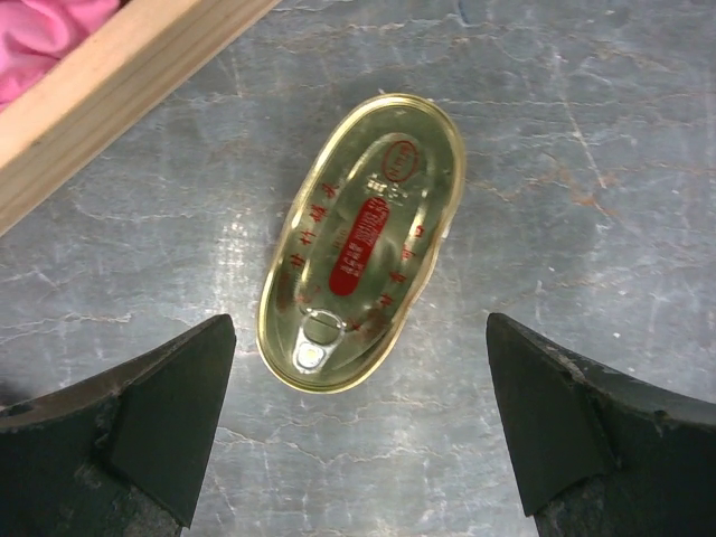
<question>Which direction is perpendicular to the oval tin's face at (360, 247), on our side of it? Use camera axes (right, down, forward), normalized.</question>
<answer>(0.08, 0.13, -0.99)</answer>
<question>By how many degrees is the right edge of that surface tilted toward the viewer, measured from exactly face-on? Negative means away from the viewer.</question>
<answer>-5</answer>
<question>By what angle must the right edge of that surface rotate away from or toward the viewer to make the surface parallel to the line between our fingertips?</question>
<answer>Turn it toward the viewer by 5°</answer>
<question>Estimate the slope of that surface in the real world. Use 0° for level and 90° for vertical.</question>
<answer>1°</answer>
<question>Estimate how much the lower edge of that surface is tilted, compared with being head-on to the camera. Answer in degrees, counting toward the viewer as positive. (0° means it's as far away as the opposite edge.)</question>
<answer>-5</answer>
